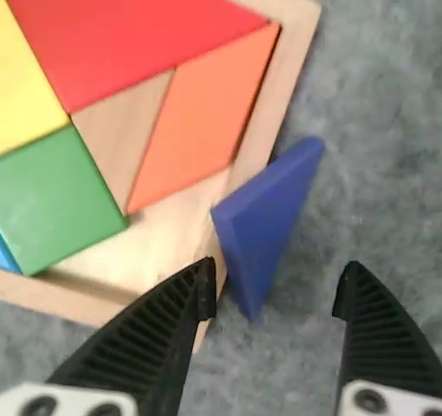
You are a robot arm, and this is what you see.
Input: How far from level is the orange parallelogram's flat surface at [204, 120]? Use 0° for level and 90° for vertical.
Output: 3 degrees
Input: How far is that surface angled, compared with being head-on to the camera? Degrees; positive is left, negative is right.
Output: 0
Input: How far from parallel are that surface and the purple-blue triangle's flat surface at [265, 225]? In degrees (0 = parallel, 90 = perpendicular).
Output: 38 degrees
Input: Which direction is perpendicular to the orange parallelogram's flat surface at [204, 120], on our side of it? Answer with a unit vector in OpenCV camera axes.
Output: [0.03, 0.12, -0.99]
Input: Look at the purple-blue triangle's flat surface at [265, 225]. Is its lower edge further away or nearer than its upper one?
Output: Further away
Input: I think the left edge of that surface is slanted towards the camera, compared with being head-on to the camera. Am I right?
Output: Yes
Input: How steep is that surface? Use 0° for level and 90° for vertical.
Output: 36 degrees
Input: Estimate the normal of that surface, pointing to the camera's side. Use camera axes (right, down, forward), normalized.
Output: [0.61, 0.31, -0.73]
